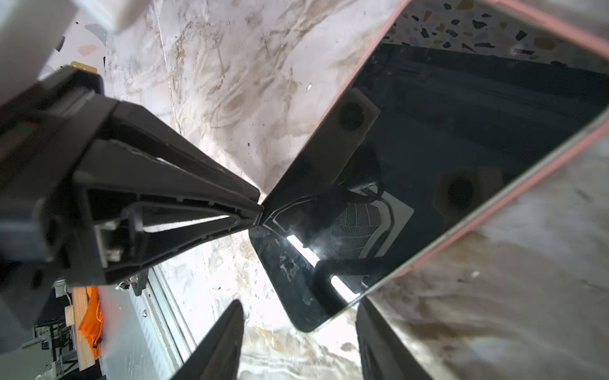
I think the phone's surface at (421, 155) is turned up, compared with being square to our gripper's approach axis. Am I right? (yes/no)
yes

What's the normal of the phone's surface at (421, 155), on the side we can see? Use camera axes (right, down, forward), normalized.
x=-0.56, y=-0.04, z=-0.83

